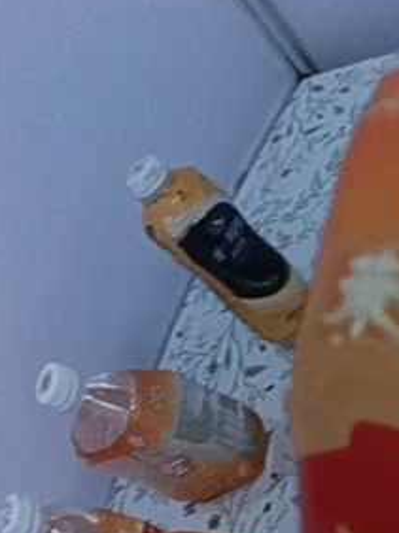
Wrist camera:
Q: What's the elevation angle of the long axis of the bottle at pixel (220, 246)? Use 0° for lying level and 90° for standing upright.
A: 85 degrees
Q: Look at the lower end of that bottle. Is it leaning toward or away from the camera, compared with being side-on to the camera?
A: away from the camera
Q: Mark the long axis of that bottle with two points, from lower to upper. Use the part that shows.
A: (302, 329) and (140, 160)
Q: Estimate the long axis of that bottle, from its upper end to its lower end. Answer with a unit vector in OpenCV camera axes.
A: [0.66, 0.62, 0.42]
